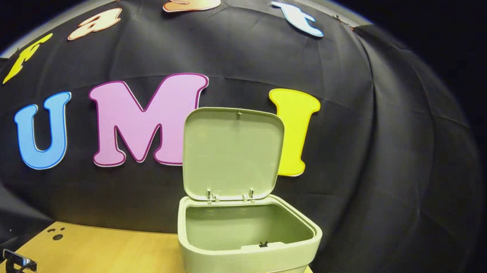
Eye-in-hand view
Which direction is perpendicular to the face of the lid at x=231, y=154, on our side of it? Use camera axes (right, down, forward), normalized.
x=0.29, y=0.11, z=-0.95

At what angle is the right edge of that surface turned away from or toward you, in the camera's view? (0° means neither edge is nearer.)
Away from me by 14°.

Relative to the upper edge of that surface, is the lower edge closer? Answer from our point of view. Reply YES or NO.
NO

